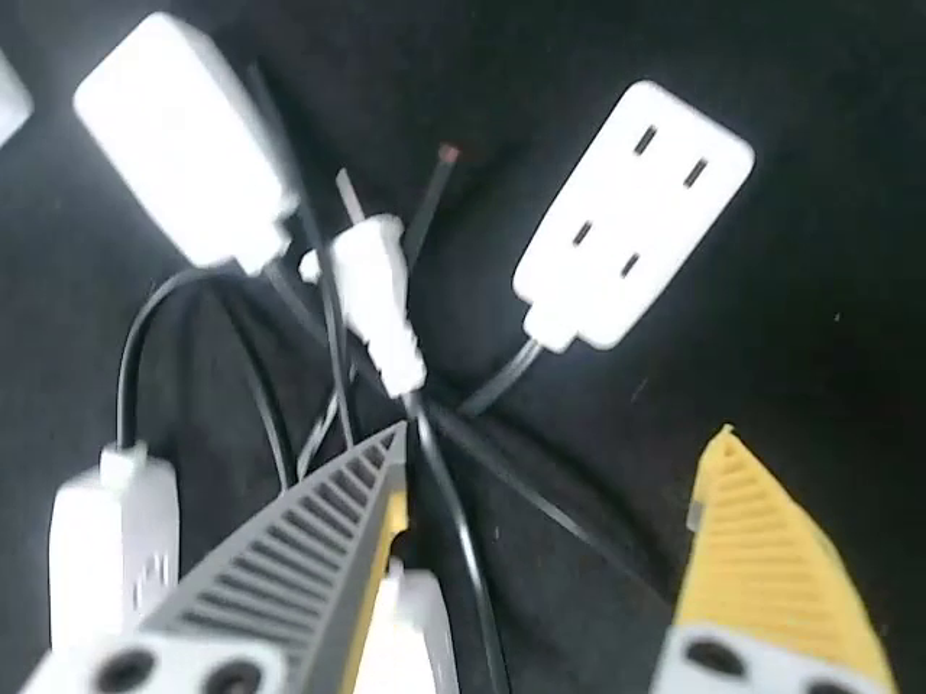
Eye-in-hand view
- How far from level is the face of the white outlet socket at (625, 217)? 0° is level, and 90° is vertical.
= 4°
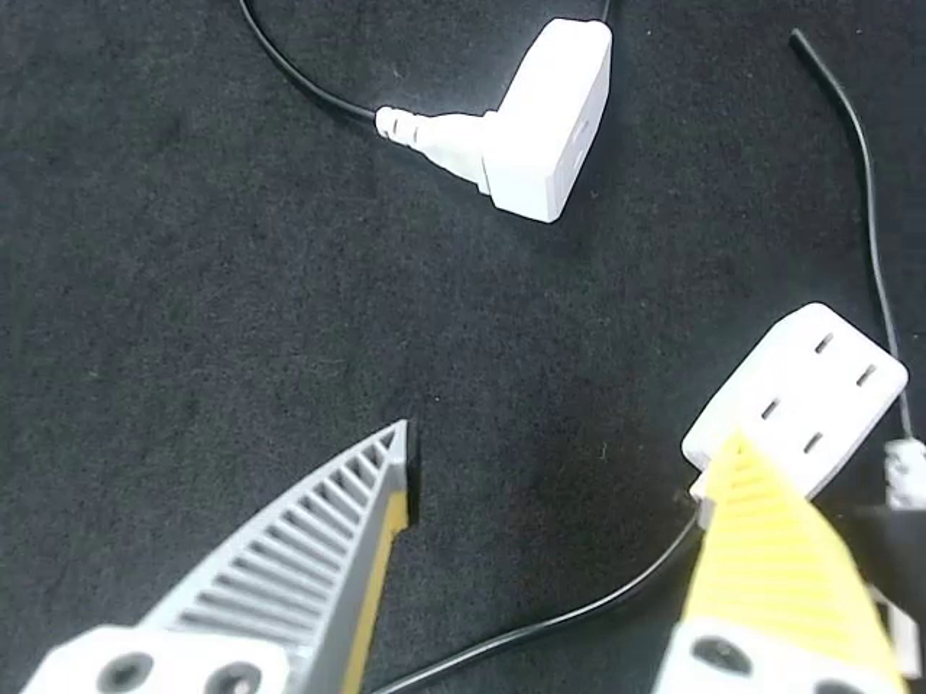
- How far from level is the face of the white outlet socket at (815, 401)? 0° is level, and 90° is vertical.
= 2°
